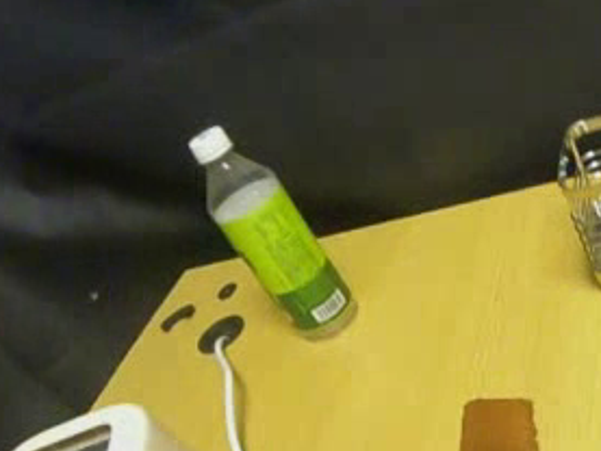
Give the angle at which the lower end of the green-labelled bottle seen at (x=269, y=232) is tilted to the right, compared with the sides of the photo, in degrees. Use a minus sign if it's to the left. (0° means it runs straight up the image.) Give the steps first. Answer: Ends: lower (x=338, y=330); upper (x=203, y=131)
Result: 34
